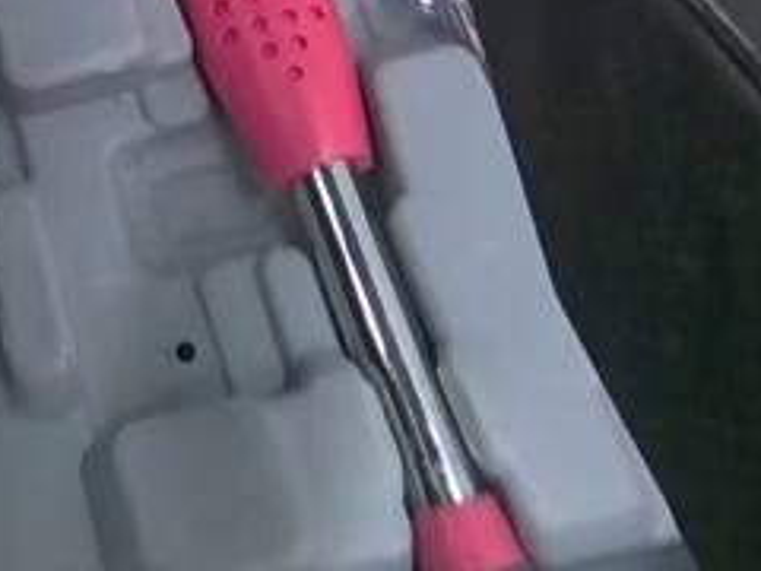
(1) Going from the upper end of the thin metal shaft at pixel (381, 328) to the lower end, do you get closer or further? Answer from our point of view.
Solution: closer
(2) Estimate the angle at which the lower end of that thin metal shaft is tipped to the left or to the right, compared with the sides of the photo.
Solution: to the right by 22 degrees
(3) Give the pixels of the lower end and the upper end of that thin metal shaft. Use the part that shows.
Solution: (454, 504) and (316, 170)
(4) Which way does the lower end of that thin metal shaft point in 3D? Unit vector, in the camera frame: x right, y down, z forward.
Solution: [0.35, 0.92, -0.20]
